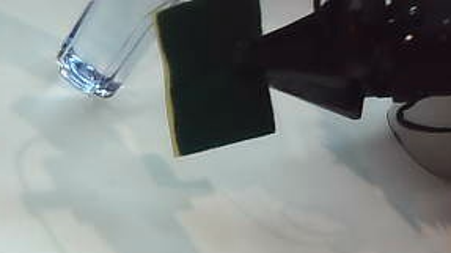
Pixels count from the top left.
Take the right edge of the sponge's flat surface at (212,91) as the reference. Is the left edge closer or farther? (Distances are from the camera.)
Closer.
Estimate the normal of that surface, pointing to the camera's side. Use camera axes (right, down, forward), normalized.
[0.32, 0.02, -0.95]
